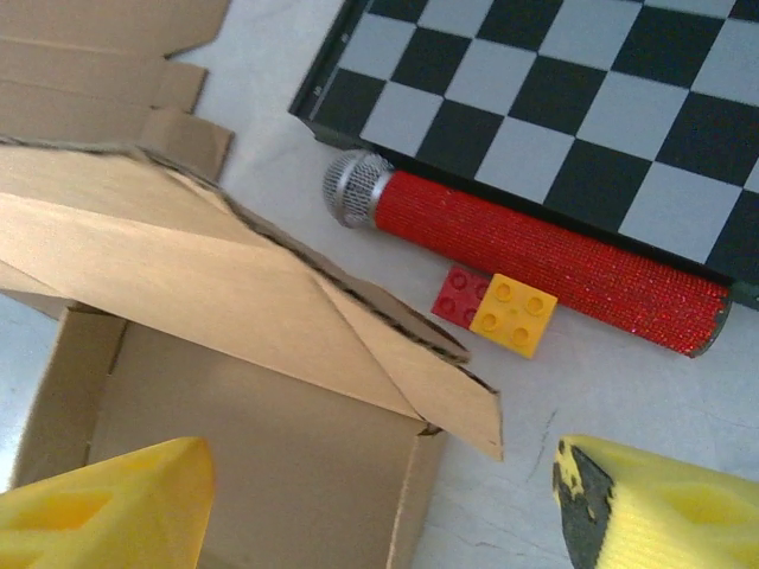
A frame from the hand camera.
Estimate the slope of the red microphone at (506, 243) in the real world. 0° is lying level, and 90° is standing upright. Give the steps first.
Ends: right (722, 324); left (325, 176)
Axis, left to right (right, down, forward): (0.86, 0.38, -0.33)
Up: (-0.33, -0.17, -0.93)
Result: 2°

